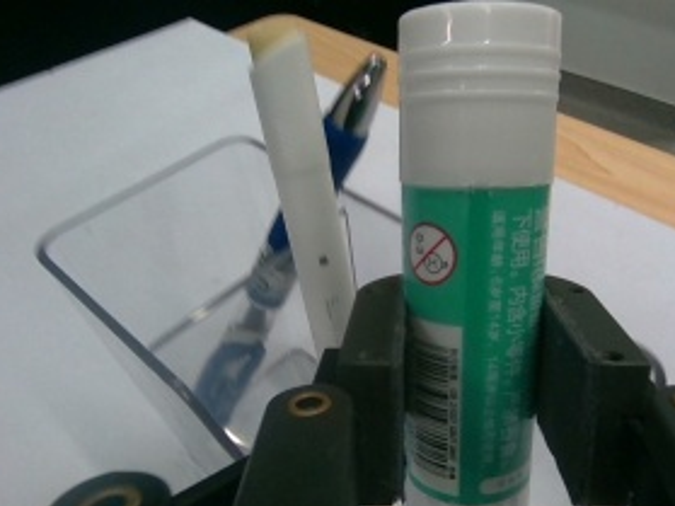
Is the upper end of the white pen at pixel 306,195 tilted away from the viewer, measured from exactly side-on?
no
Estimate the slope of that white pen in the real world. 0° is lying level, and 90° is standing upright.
71 deg
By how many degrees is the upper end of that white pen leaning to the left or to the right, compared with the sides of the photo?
to the left by 12 deg
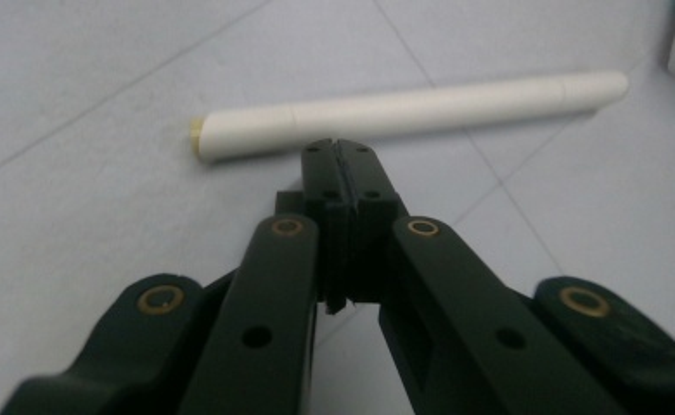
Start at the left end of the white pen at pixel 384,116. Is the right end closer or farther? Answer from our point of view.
farther
